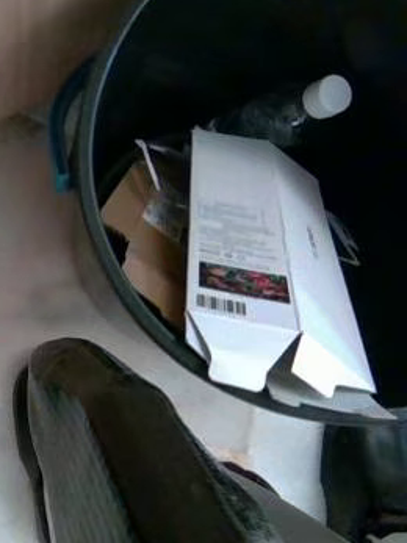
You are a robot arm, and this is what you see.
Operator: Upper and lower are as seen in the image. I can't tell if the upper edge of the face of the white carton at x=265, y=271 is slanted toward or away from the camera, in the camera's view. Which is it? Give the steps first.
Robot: Normal (right, down, forward): x=0.44, y=-0.63, z=-0.64
Result: Away.
